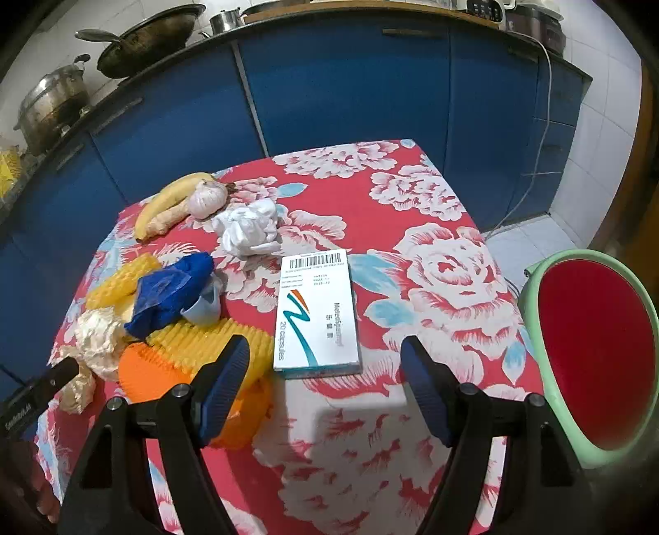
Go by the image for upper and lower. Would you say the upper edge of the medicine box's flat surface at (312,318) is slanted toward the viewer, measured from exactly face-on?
no

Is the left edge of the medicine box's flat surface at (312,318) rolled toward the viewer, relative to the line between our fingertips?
no

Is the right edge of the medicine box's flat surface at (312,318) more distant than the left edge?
no

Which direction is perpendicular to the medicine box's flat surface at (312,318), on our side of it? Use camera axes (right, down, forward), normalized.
(-0.14, -0.65, -0.75)

